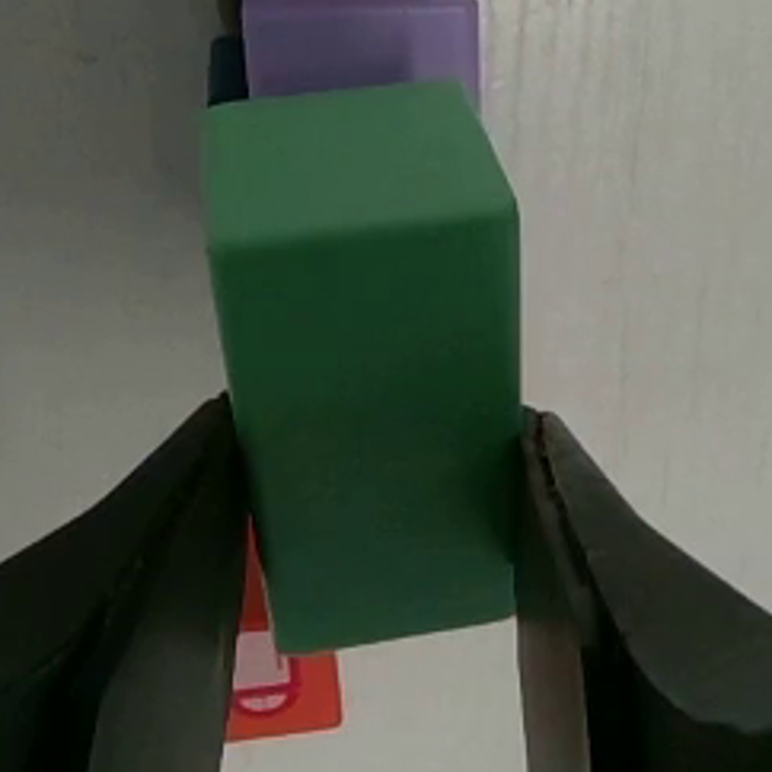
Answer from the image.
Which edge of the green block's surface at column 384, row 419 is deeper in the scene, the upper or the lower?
Lower
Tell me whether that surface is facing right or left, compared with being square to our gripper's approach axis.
Right
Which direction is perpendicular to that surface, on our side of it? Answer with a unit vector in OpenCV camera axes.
[0.12, 0.62, -0.78]
